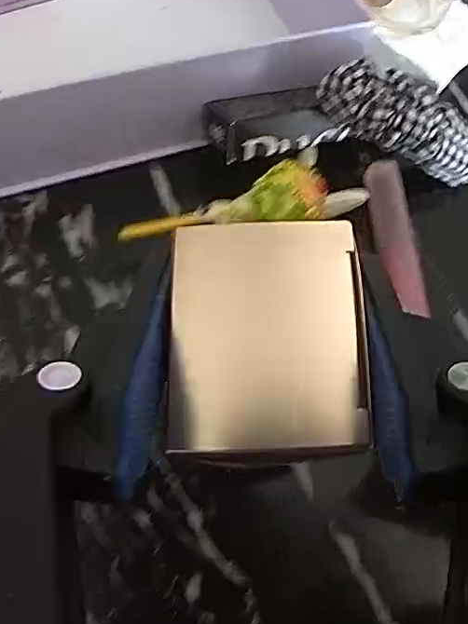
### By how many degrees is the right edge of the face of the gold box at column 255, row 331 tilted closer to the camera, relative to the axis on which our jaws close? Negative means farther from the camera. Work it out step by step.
Normal (right, down, forward): (-0.03, -0.31, -0.95)
Line between the fingertips: (1.00, 0.01, -0.03)
Result: 1

